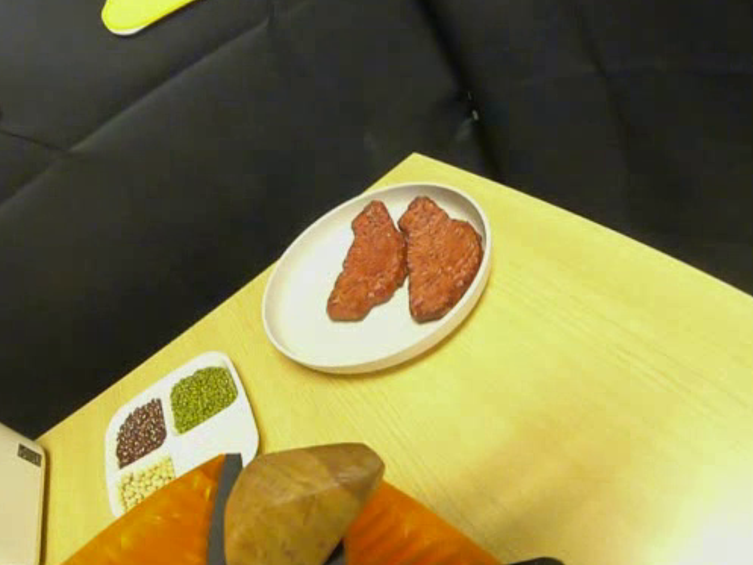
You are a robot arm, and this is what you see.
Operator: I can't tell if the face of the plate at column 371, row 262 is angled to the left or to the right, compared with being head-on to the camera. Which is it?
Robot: left
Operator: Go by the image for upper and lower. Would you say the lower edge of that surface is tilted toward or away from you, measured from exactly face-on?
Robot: toward
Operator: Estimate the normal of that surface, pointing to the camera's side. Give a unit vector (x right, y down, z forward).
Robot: x=-0.54, y=-0.56, z=-0.63
